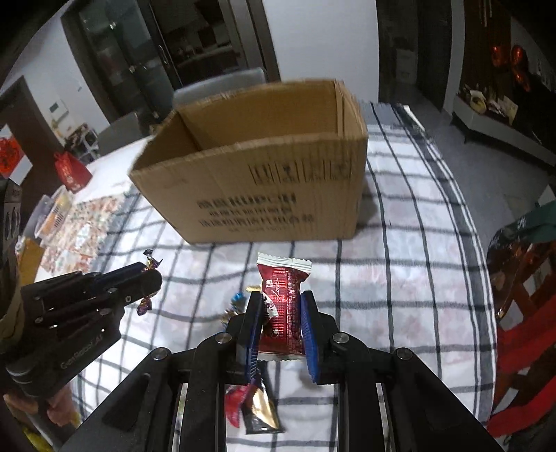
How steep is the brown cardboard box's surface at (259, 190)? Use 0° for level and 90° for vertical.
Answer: 89 degrees
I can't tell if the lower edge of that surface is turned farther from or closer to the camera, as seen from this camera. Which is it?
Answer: farther
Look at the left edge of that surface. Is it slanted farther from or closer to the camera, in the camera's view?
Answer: farther
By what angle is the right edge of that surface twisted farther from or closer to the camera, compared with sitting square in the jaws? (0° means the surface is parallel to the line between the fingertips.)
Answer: 4 degrees closer
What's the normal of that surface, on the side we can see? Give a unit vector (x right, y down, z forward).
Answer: x=-0.08, y=0.84, z=-0.54
